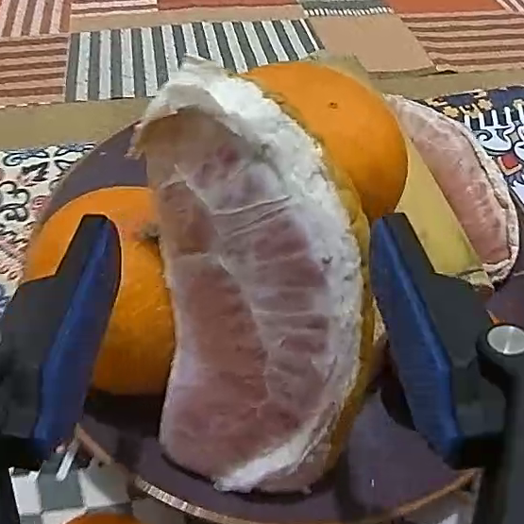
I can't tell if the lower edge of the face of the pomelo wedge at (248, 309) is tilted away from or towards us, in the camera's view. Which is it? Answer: Away.
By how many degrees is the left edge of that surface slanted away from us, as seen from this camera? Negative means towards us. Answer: 21
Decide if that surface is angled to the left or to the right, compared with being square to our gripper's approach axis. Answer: Left.
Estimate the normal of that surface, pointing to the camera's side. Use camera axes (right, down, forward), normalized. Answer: (-0.32, 0.32, -0.89)
